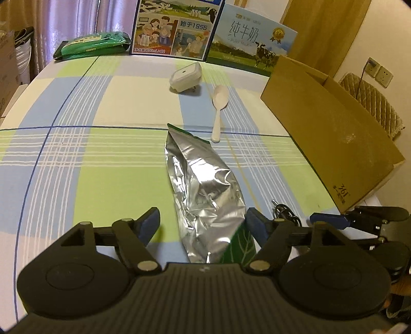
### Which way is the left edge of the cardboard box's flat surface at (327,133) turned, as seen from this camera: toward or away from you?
away from me

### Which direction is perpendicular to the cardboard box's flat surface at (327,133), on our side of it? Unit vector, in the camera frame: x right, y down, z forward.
(-0.93, 0.09, -0.36)

